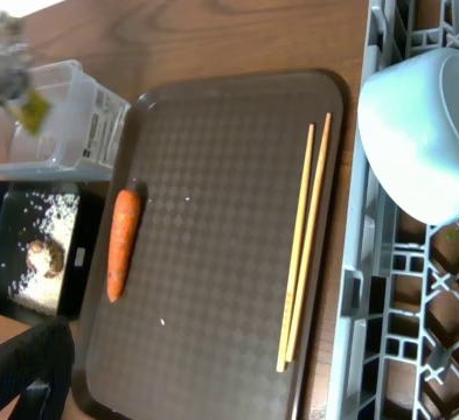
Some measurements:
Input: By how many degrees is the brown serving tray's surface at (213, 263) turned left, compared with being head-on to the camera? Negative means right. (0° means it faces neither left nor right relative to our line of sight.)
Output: 36
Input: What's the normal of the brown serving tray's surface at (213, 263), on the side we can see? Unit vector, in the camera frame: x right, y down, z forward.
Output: [-0.55, -0.20, -0.81]
